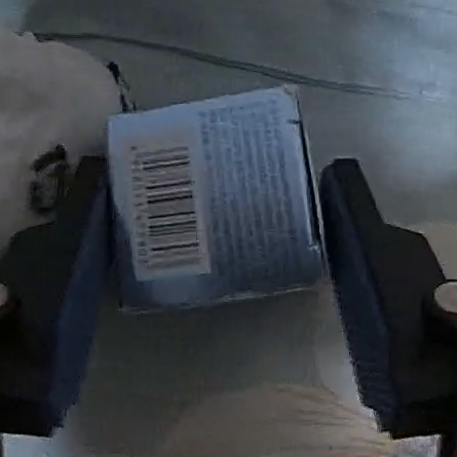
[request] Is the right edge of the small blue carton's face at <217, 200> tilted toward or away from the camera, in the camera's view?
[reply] toward
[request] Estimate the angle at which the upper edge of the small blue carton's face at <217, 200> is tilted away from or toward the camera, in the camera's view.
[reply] away by 4°
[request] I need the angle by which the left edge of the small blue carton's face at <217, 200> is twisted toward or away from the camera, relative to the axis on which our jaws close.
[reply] away by 9°
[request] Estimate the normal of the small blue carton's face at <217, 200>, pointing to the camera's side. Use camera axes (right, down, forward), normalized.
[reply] x=-0.12, y=-0.03, z=-0.99
